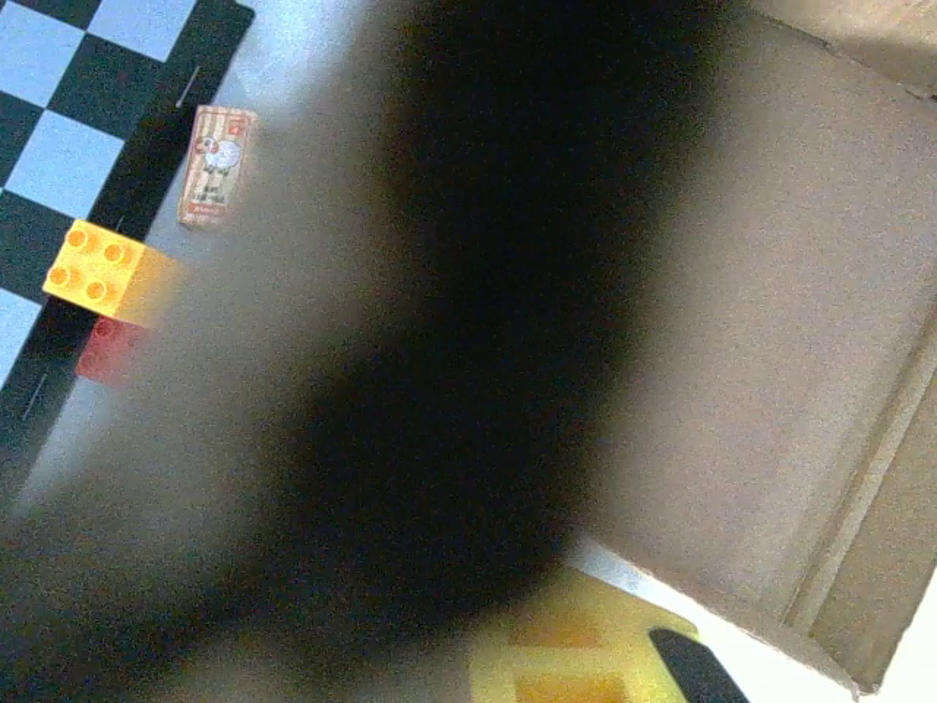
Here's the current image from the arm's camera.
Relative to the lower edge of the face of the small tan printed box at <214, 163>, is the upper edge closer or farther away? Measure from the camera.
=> farther away
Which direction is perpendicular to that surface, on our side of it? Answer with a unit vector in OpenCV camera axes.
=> [0.07, -0.08, -0.99]
